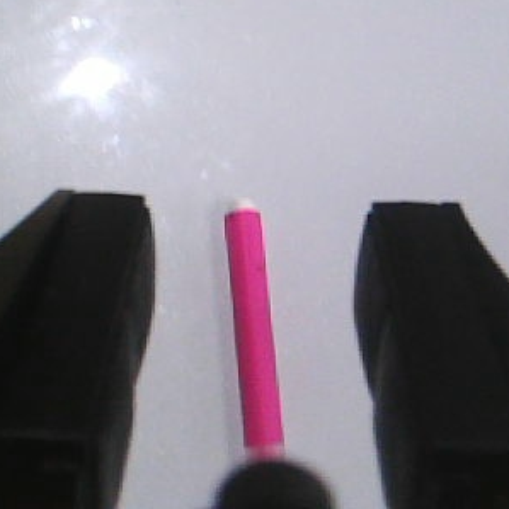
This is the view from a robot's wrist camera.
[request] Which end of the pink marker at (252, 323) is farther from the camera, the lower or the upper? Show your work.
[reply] Ends: upper (241, 201); lower (264, 458)
Axis, lower to upper (right, down, forward): (-0.09, -0.97, 0.23)
Result: the upper end
